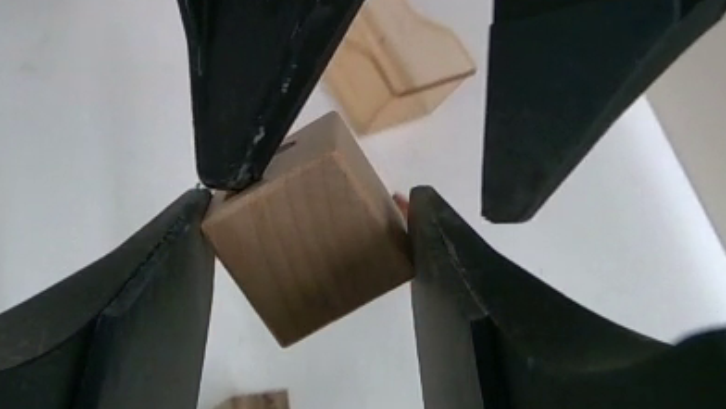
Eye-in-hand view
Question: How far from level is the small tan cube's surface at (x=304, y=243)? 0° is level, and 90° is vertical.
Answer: 51 degrees

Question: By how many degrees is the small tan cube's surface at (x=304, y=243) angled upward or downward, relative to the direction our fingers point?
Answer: 36 degrees upward

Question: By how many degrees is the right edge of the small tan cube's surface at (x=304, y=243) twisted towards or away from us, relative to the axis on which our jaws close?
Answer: 1 degree towards us

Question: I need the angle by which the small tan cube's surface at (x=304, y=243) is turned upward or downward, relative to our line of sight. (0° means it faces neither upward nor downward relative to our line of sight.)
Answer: 24 degrees downward

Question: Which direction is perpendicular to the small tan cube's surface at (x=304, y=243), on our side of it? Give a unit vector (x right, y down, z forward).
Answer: (0.01, 0.36, -0.93)

